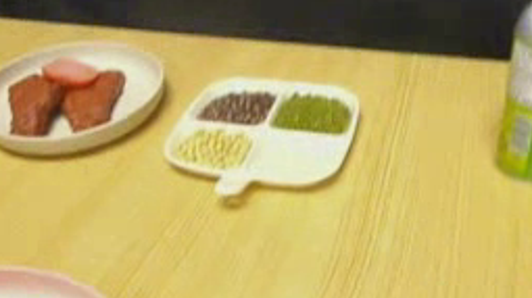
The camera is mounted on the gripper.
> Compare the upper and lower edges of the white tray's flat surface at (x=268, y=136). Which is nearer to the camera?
Lower
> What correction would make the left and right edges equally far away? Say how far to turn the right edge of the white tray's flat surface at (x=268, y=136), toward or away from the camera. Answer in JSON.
{"turn": "away", "degrees": 8}
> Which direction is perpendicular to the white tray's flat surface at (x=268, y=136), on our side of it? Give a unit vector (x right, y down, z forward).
(-0.08, -0.81, -0.58)
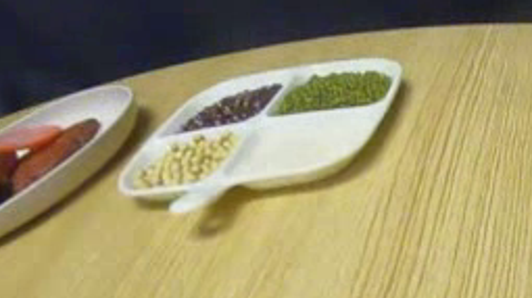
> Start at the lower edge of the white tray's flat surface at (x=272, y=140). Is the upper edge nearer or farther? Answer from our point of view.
Farther
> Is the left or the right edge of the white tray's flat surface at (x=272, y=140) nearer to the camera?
Right
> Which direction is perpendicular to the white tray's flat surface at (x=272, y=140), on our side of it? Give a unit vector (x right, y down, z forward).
(-0.33, -0.84, -0.43)
